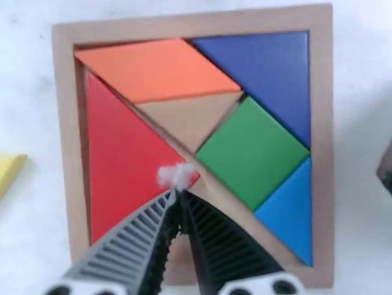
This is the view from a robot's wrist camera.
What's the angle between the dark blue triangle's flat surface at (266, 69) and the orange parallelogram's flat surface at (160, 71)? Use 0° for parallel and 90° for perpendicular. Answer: 3 deg
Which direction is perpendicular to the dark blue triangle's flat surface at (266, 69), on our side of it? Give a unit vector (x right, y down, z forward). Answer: (-0.10, 0.07, -0.99)
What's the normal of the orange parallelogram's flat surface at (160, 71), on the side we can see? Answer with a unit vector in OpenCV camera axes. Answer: (-0.13, 0.11, -0.98)
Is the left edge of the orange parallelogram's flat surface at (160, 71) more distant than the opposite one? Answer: yep
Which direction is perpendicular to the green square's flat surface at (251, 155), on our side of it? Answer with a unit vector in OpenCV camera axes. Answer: (-0.11, 0.09, -0.99)
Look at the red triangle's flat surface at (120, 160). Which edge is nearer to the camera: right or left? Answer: right
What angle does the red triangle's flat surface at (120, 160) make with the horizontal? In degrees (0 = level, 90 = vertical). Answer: 1 deg
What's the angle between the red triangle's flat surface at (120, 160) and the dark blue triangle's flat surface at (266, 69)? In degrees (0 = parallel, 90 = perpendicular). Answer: 4 deg
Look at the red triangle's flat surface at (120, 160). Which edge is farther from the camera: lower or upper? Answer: lower
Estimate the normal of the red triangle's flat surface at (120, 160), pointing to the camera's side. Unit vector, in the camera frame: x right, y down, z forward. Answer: (-0.16, 0.09, -0.98)
